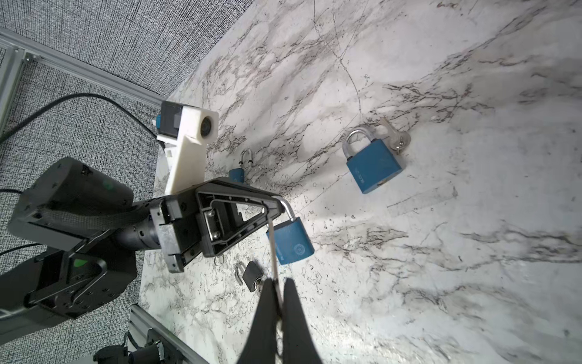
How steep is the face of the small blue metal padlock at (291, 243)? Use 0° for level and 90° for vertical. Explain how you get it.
Normal (right, down, forward): x=-0.22, y=0.15, z=-0.96
Up: x=-0.64, y=-0.15, z=-0.75
Result: 32 degrees
